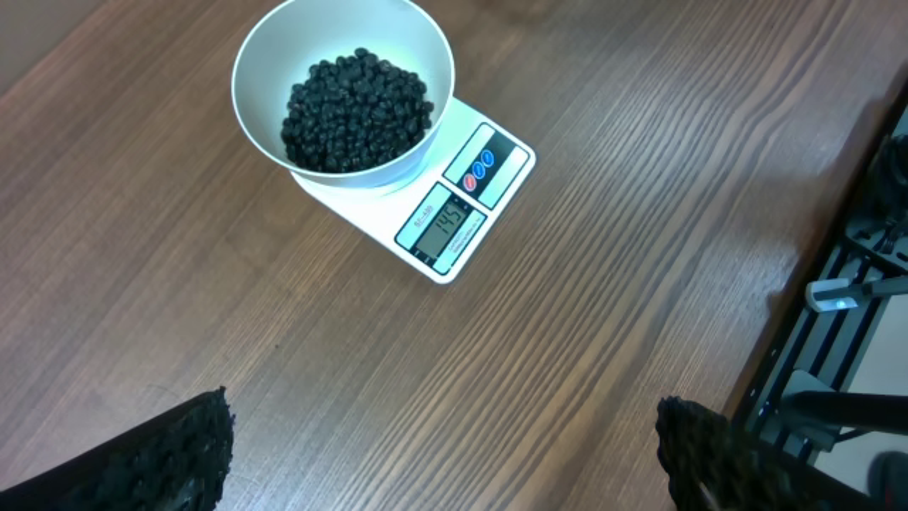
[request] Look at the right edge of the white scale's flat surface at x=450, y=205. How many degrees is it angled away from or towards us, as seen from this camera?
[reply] away from us by 5 degrees
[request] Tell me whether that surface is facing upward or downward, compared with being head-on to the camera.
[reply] upward
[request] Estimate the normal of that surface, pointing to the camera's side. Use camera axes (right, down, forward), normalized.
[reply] [0.09, -0.19, -0.98]
